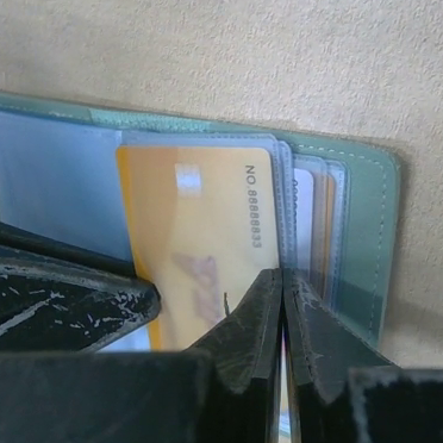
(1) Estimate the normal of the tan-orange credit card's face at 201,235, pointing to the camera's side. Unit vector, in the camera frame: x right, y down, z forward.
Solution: [-0.47, 0.35, -0.81]
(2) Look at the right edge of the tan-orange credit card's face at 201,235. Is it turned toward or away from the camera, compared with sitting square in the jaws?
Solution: toward
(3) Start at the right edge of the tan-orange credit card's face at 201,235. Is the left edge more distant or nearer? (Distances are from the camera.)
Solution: more distant
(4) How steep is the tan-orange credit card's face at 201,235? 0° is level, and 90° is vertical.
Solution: 4°
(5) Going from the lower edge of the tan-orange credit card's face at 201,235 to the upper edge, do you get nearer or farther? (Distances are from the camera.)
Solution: nearer
